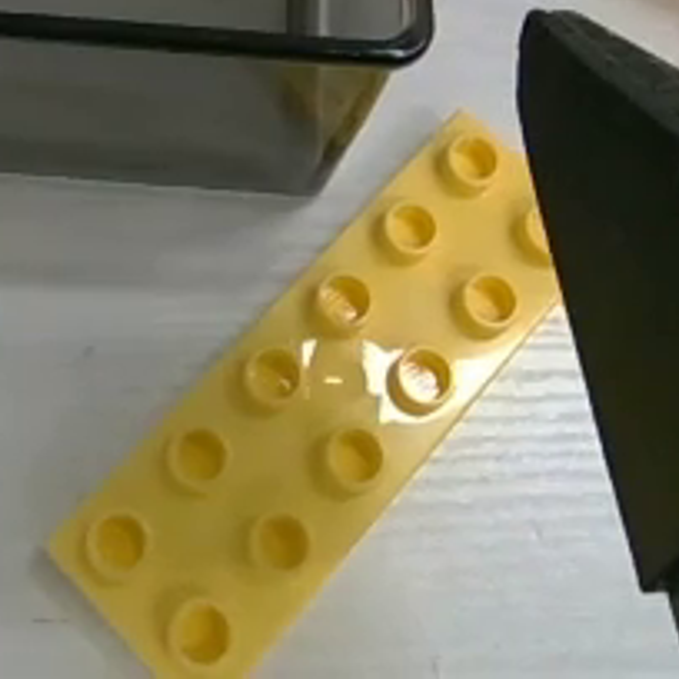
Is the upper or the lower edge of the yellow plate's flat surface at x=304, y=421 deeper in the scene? upper
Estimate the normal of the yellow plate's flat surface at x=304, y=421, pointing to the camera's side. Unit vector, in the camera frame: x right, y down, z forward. [0.19, -0.24, -0.95]
